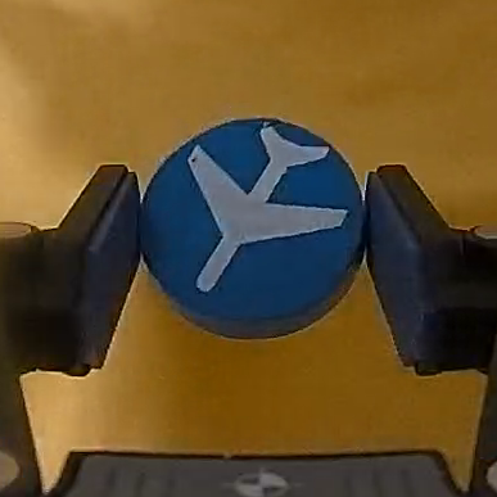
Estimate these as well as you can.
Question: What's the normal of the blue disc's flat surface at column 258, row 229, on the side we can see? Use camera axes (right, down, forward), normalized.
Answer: [-0.03, -0.41, -0.91]

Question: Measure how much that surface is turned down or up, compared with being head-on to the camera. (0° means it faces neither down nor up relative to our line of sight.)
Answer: Up by 26 degrees.

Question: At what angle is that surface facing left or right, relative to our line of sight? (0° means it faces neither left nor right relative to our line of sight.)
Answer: Left by 2 degrees.

